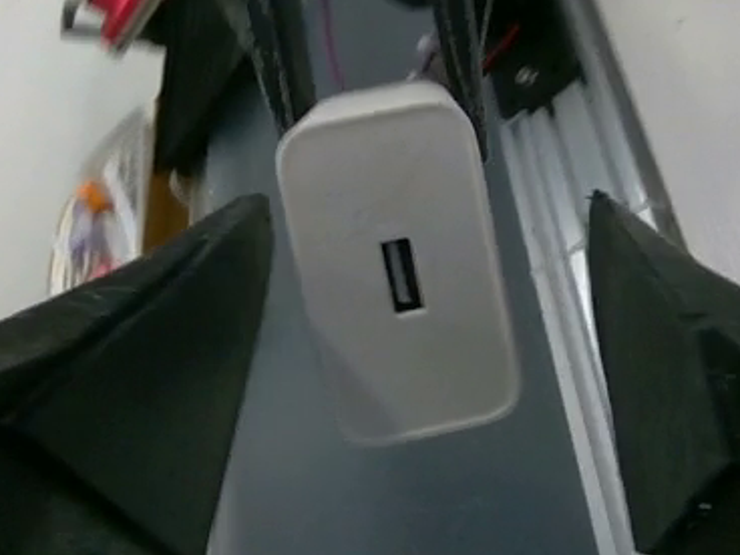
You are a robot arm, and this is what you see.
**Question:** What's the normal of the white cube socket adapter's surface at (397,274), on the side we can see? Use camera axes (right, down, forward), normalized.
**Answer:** x=-0.03, y=0.32, z=-0.95

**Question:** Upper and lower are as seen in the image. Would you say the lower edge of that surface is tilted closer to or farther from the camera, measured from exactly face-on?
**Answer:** farther

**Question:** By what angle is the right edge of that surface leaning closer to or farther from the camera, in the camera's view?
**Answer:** 0 degrees

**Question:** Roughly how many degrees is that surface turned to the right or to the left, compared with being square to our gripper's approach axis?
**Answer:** right by 6 degrees

